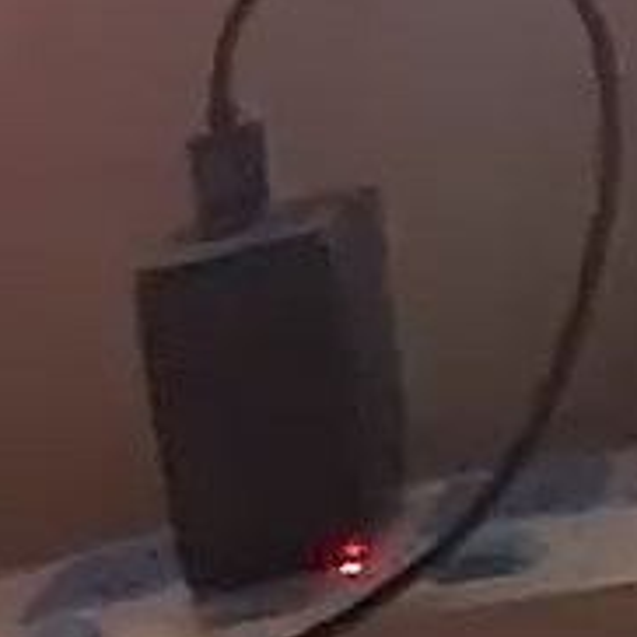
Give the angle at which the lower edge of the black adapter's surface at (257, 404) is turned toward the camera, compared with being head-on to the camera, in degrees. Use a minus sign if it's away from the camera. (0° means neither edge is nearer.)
-15
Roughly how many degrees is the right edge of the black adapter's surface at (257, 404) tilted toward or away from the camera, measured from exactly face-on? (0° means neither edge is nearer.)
2° toward
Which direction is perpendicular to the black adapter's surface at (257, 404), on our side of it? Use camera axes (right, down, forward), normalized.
(-0.02, 0.22, -0.98)
